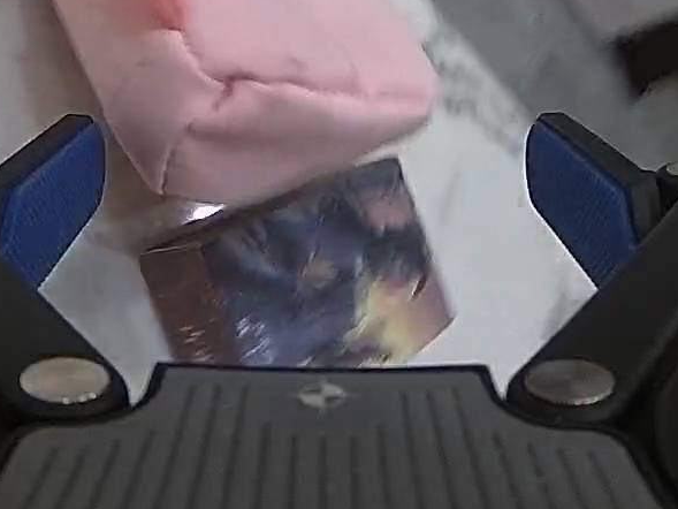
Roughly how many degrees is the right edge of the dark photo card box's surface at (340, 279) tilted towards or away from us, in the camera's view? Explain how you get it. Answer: Normal (right, down, forward): [0.76, -0.15, -0.63]
Result: 50° away
